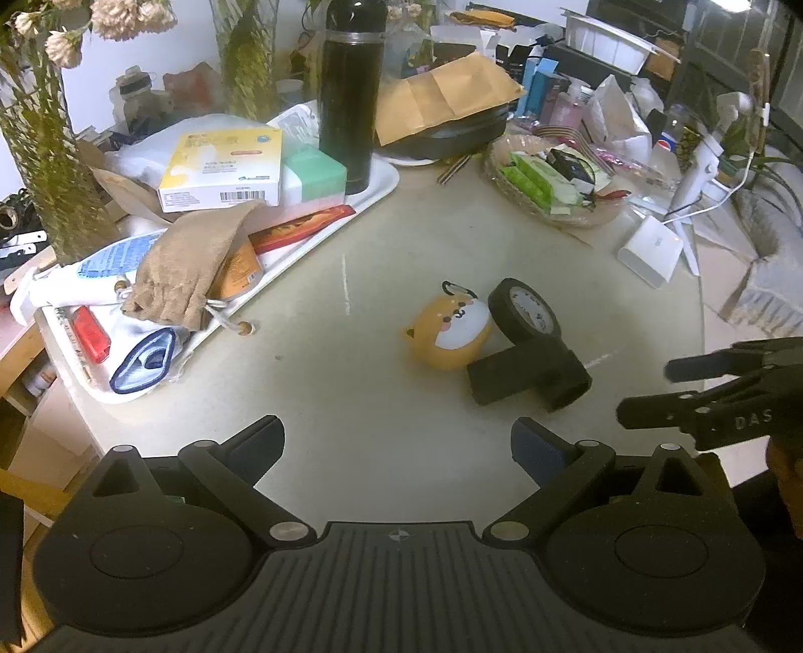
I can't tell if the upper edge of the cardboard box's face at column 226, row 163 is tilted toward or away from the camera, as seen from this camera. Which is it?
Away
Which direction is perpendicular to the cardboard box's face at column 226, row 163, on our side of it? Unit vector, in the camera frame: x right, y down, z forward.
x=0.25, y=-0.51, z=-0.82
